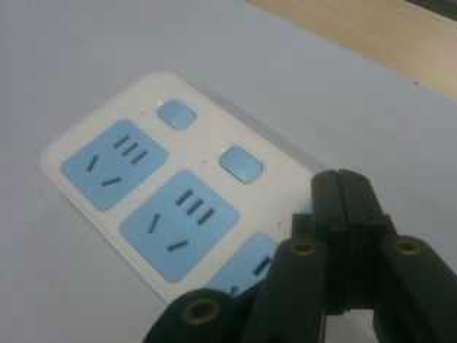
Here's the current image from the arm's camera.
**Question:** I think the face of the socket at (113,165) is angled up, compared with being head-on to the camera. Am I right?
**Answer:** yes

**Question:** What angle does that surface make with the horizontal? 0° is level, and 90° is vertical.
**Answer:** 1°

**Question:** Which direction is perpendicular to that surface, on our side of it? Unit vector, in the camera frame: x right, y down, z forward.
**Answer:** [-0.23, -0.48, -0.85]

